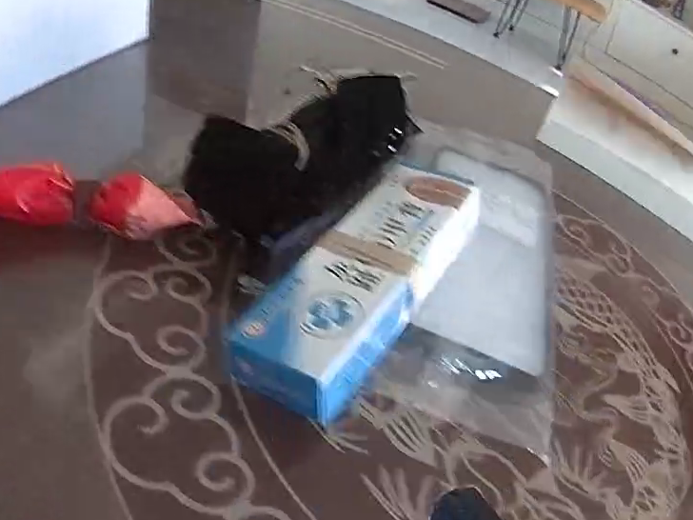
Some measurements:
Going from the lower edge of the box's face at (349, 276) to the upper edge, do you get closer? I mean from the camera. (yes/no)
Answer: No
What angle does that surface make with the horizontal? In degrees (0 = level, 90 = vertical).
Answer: 15 degrees
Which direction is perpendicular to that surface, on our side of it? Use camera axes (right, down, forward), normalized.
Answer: (0.01, -0.79, -0.62)
